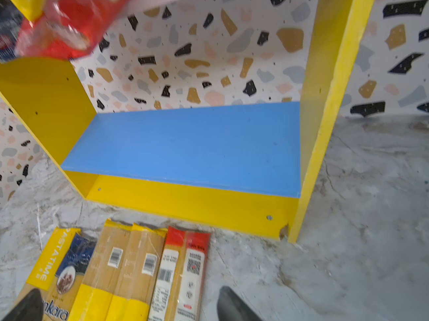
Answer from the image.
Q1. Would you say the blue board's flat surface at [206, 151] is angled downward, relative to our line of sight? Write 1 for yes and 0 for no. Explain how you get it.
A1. Normal (right, down, forward): (-0.09, -0.67, -0.73)
Result: 0

